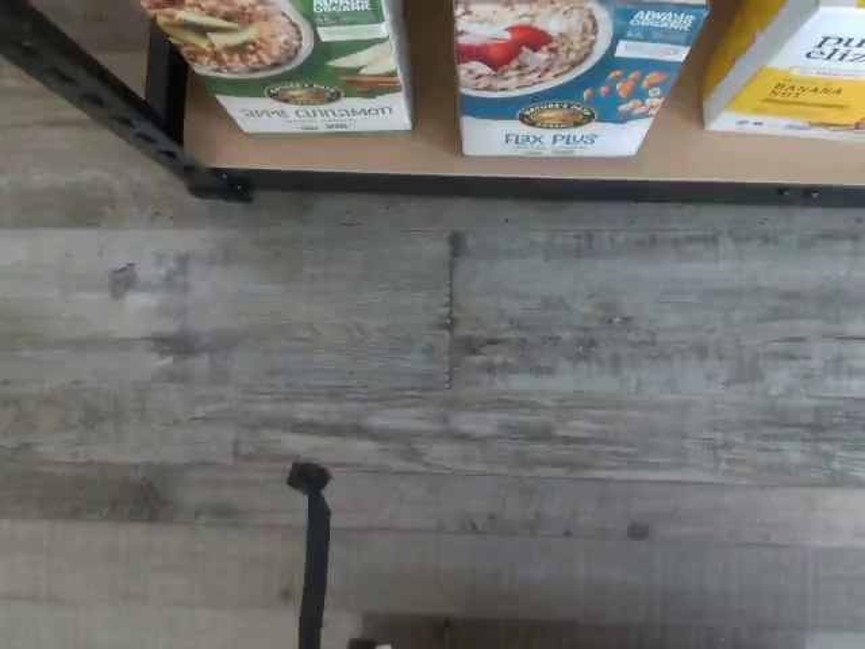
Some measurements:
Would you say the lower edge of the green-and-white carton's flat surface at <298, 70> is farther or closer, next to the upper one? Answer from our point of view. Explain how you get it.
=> Normal (right, down, forward): (0.01, 0.99, -0.12)
Result: Farther.
